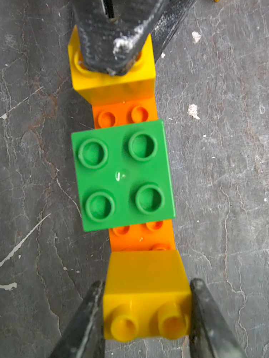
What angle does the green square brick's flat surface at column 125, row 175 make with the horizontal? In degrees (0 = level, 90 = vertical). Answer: 6 deg
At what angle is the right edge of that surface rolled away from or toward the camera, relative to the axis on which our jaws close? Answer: toward by 4 deg
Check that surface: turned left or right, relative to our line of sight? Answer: left
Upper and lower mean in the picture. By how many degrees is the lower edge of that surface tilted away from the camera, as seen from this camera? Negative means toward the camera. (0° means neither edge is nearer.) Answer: 7
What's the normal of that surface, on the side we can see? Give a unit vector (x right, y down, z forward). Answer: [-0.12, 0.14, -0.98]
